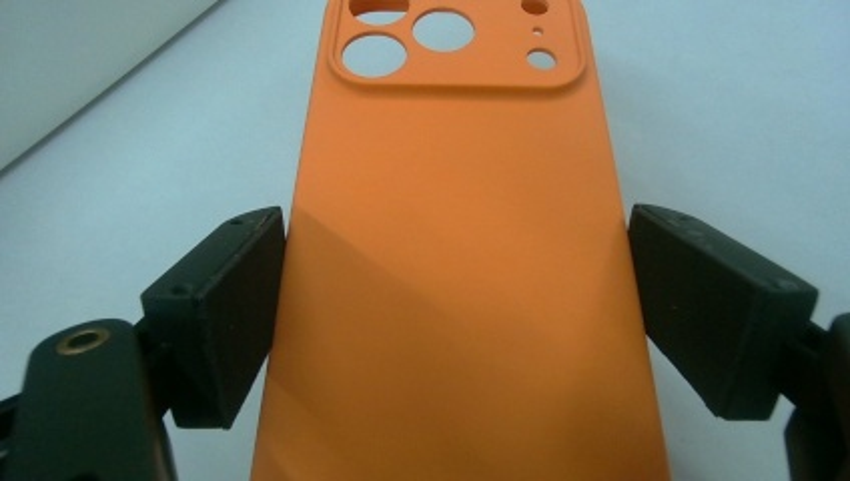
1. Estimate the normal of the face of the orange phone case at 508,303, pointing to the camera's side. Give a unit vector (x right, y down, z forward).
x=0.01, y=-0.35, z=-0.94
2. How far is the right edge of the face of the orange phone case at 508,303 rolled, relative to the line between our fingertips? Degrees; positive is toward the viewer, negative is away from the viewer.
0
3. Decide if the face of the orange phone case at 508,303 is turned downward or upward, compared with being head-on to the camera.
up
